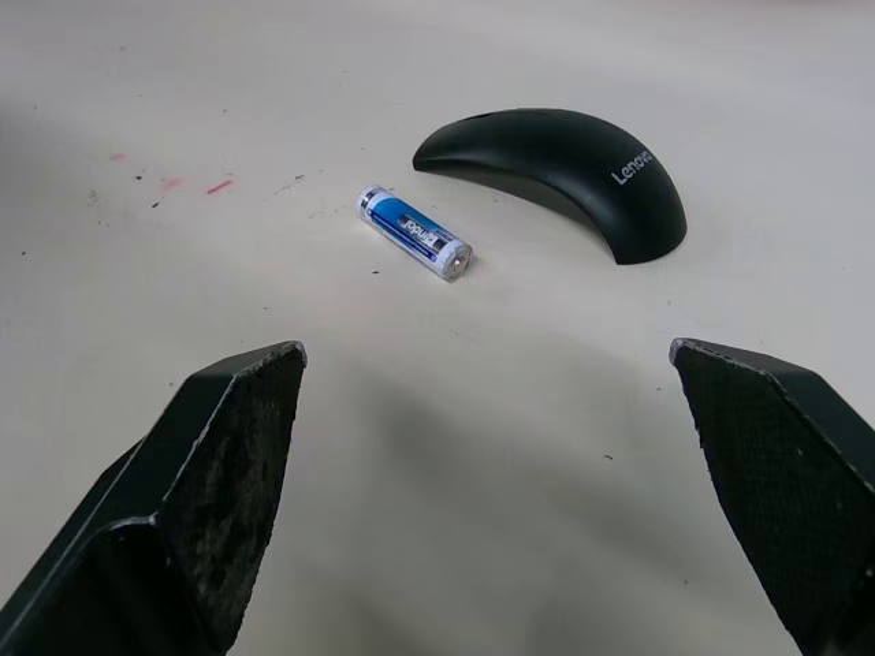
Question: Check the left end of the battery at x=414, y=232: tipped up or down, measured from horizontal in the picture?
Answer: up

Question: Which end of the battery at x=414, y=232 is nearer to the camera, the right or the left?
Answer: right

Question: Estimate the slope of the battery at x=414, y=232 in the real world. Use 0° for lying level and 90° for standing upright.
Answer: 2 deg

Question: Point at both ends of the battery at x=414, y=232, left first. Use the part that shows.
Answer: x=361, y=194 and x=465, y=269

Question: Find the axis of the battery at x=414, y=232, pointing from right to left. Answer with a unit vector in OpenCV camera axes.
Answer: (-0.67, -0.55, 0.49)

